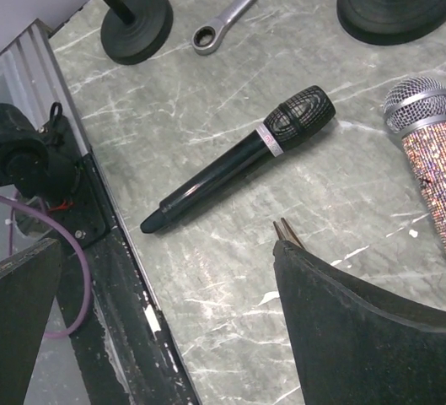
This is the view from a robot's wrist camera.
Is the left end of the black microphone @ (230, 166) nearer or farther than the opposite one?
farther
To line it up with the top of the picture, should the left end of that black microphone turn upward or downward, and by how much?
turn it upward by 35°
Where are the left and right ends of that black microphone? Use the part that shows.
(140, 228) and (329, 98)
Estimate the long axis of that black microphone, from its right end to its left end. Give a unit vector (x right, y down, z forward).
(-0.81, 0.54, 0.22)
